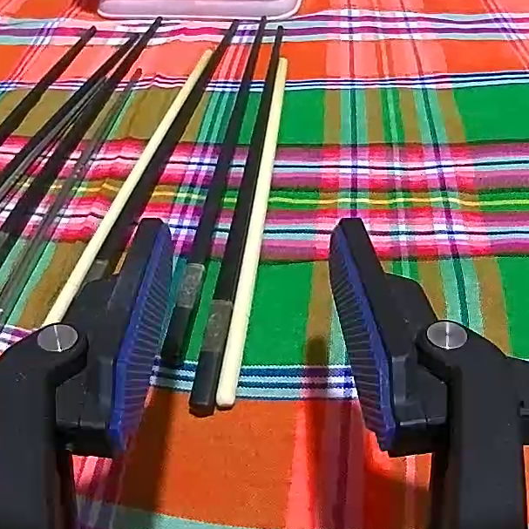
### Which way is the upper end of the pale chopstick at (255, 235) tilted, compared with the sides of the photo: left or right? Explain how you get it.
Ends: upper (284, 58); lower (223, 409)
Result: right

